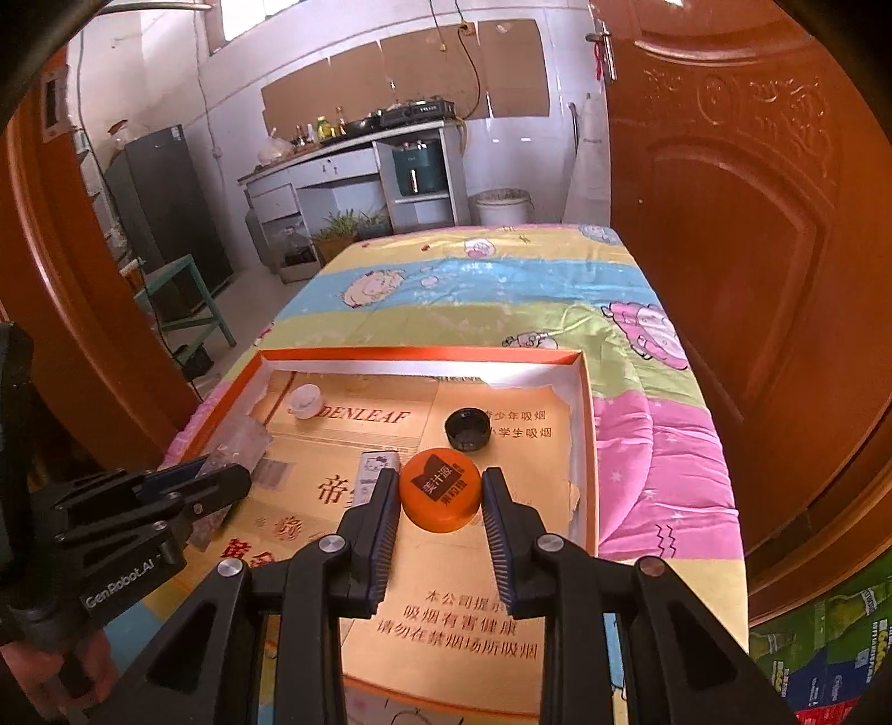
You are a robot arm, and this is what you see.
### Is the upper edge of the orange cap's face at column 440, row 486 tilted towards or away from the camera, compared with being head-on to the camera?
away

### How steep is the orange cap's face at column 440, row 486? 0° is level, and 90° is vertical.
8°

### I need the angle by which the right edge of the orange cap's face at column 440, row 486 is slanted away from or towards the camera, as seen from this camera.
2° towards

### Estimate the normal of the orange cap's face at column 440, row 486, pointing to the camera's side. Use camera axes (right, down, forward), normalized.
[-0.02, -0.75, -0.66]

